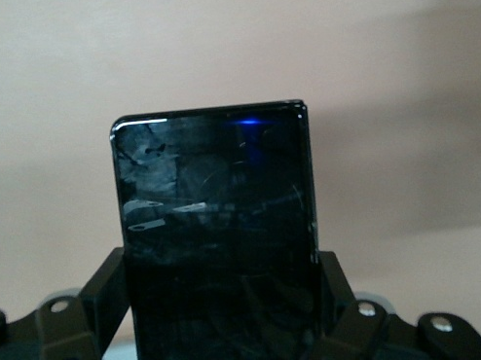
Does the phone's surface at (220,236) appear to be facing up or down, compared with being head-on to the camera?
down
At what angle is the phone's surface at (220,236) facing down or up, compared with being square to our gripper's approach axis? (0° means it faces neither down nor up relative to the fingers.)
up by 2°
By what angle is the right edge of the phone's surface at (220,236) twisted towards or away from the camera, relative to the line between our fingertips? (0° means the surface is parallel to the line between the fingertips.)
0°
